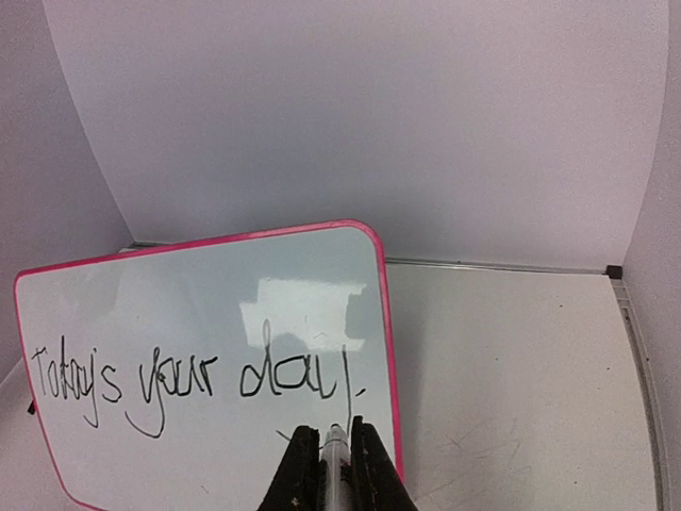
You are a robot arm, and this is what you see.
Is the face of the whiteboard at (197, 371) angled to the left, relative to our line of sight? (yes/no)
Yes
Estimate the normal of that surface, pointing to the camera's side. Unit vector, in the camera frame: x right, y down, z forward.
[-0.12, -0.01, -0.99]
